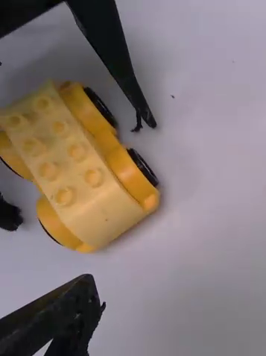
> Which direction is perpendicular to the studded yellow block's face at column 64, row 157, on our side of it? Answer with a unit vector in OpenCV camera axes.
[-0.30, -0.23, -0.93]
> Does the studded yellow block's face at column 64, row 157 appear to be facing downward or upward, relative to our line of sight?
upward
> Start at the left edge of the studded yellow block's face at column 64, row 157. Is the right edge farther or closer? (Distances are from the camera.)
closer
